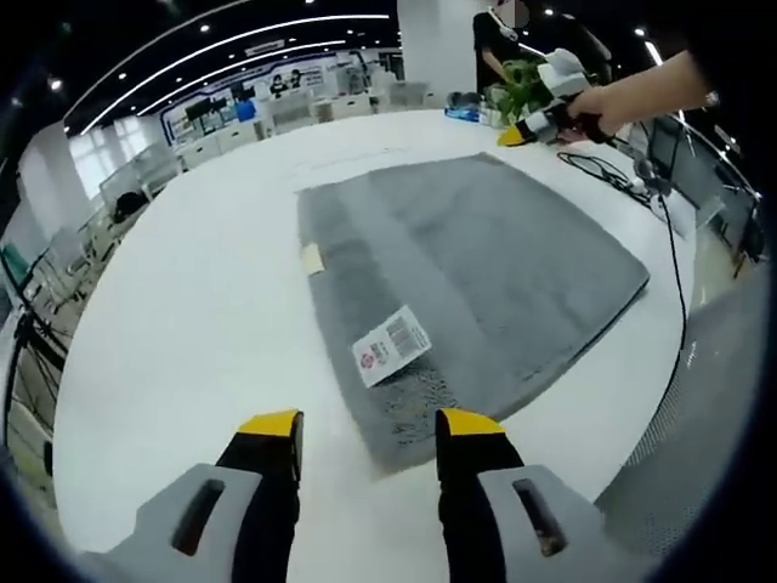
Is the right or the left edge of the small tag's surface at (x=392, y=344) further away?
Left.
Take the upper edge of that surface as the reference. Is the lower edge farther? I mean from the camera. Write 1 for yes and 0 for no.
0
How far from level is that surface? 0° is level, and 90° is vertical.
22°.
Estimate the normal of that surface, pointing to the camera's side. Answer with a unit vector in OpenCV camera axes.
(-0.41, -0.54, -0.73)
